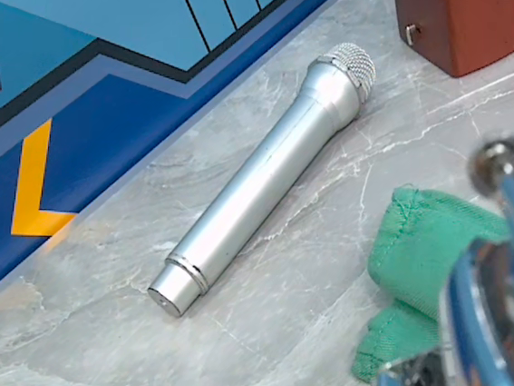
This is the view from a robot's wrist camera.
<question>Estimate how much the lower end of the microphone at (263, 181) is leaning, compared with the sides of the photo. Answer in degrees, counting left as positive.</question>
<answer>39</answer>
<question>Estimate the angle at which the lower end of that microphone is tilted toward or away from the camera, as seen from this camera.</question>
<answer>Toward by 29 degrees.</answer>
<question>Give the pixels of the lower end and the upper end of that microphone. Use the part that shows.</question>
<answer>(162, 307) and (365, 53)</answer>
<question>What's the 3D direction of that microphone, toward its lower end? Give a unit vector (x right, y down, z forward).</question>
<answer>[-0.58, 0.68, -0.44]</answer>
